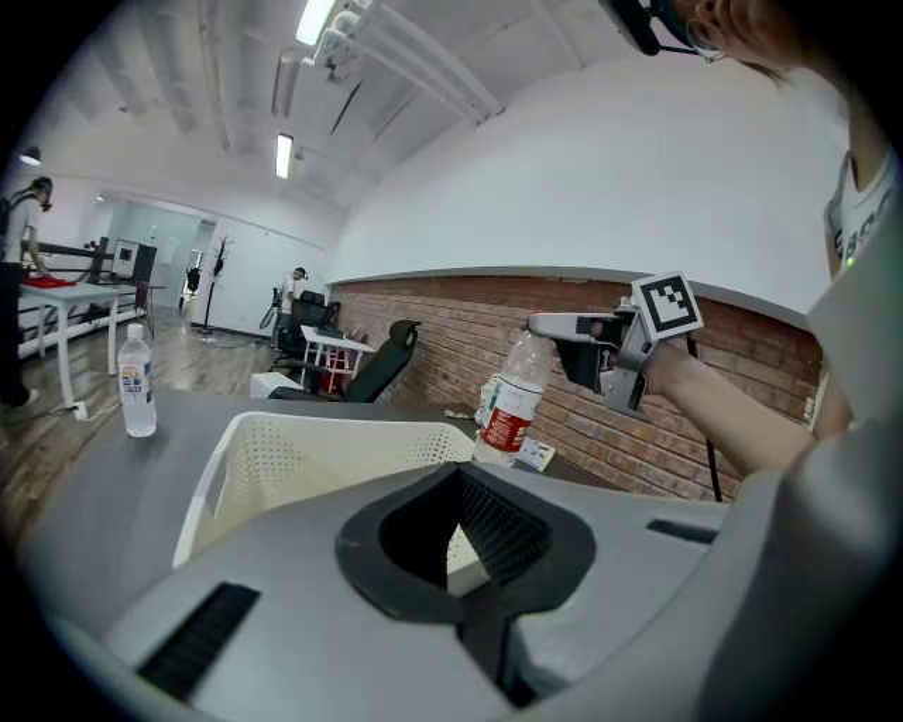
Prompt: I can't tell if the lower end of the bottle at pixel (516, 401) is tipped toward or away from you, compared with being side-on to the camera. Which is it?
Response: Away

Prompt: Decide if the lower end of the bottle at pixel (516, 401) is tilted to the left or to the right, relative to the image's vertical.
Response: Left

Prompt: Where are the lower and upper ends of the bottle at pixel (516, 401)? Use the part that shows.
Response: (489, 467) and (539, 335)

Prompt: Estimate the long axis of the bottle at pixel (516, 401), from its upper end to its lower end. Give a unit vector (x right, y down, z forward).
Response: (-0.27, 0.94, 0.21)

